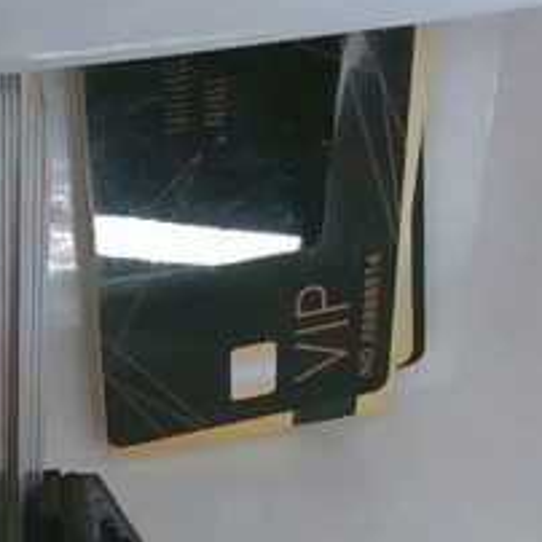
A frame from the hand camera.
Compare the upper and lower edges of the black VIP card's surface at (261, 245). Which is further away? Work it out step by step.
Normal (right, down, forward): [0.42, 0.47, -0.78]
Result: The lower edge

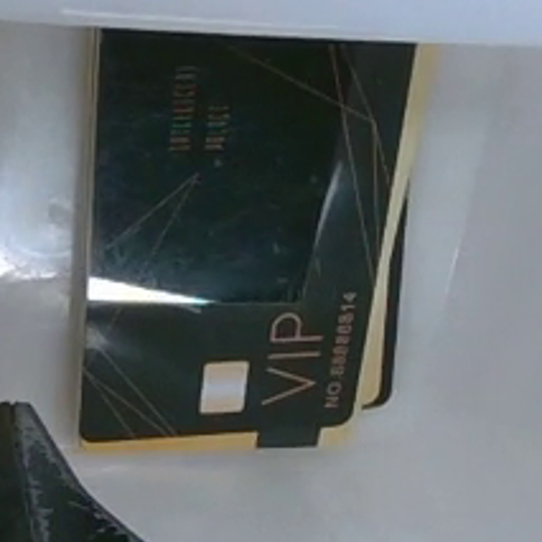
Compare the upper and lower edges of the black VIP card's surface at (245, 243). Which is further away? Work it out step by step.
Normal (right, down, forward): [0.40, 0.36, -0.84]
Result: The lower edge

